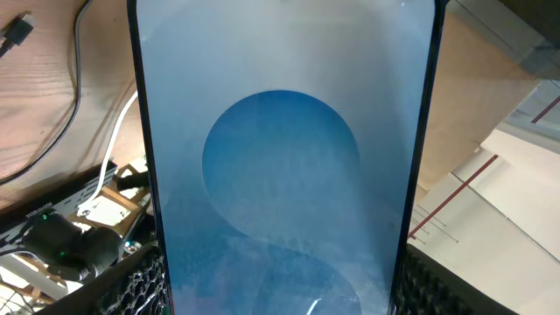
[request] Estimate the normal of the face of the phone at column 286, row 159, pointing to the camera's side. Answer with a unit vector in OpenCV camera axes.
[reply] x=-0.02, y=0.29, z=-0.96
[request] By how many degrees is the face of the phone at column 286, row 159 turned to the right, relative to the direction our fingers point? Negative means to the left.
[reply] -1
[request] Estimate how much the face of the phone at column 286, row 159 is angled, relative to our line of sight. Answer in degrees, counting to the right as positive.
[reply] 0
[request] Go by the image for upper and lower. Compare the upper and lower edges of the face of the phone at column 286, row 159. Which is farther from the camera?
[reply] Lower
